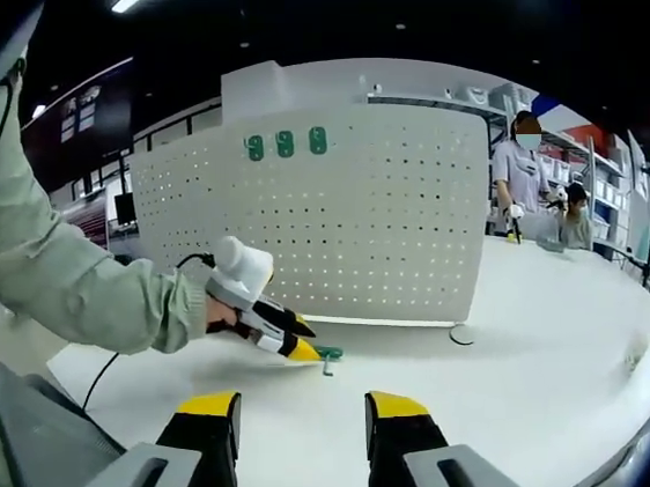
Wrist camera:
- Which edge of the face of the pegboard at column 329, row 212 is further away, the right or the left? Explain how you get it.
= Normal (right, down, forward): (-0.17, 0.27, -0.95)
Result: The left edge
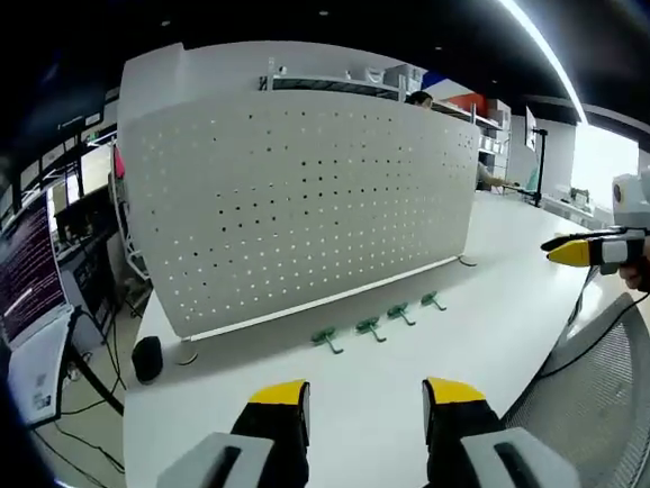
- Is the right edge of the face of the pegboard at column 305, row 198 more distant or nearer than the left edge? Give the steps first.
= Normal (right, down, forward): (0.39, 0.34, -0.85)
Result: More distant
